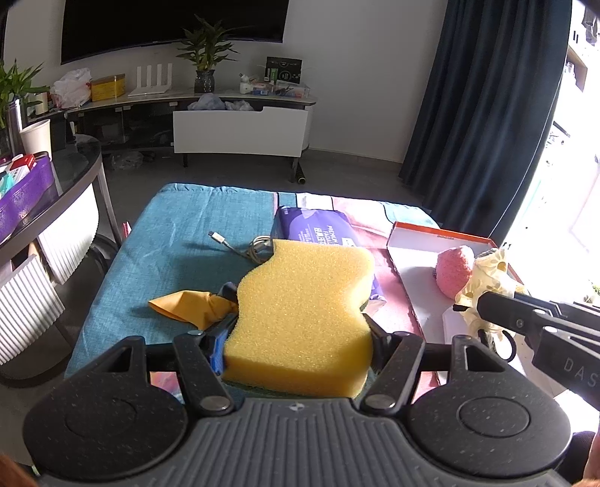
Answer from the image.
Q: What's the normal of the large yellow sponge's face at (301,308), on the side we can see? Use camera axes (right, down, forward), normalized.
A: (0.00, -0.83, -0.56)
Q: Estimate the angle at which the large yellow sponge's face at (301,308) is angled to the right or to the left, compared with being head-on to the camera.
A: To the right by 1°.
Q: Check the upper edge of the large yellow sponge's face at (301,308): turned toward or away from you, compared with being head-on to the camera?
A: Away from me.
